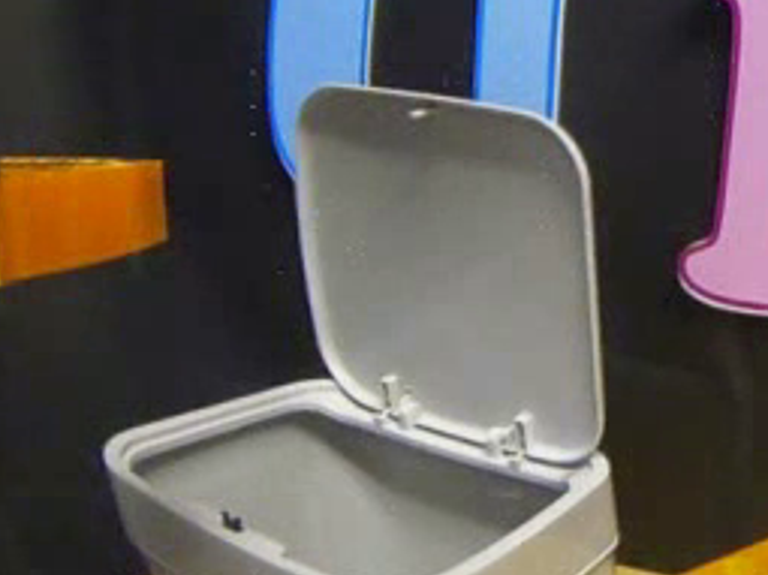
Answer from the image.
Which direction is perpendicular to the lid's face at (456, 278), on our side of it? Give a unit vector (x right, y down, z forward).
(-0.68, 0.26, -0.68)
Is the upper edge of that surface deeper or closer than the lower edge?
closer
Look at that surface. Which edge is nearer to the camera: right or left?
right
